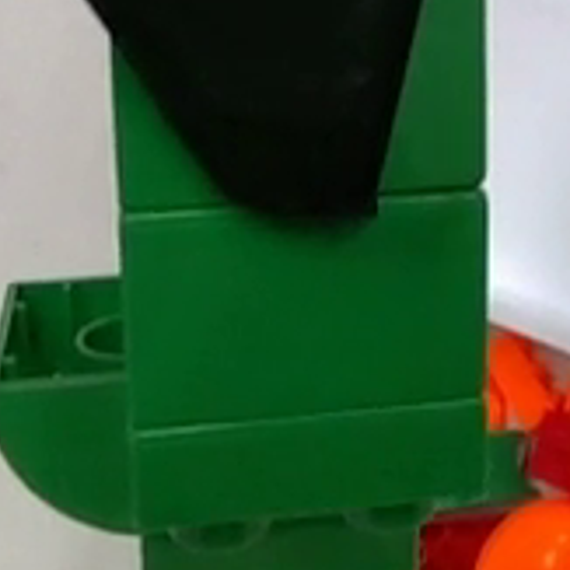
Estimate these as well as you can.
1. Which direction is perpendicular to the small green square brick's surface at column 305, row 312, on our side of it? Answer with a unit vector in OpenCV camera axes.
(0.05, 0.36, -0.93)
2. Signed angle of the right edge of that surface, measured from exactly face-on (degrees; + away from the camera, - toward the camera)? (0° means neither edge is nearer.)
4
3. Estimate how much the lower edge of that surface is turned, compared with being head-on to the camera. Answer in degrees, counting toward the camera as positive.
-22
